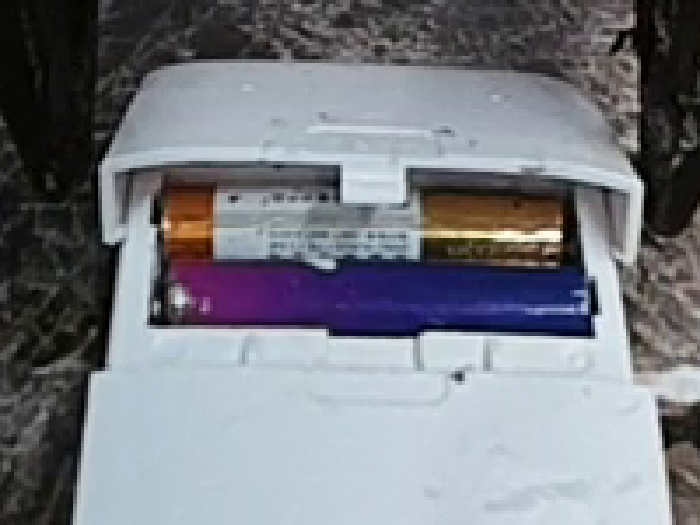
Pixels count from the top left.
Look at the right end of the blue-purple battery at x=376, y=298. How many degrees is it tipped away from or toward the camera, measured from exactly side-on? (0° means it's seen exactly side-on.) Away from the camera by 1°
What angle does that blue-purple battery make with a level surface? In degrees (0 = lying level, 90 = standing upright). 1°
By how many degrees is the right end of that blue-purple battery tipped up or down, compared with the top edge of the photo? Down by 2°
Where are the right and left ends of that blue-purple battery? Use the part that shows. x=590, y=309 and x=162, y=295
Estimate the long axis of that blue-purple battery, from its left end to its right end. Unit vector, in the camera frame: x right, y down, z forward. (1.00, 0.02, -0.01)
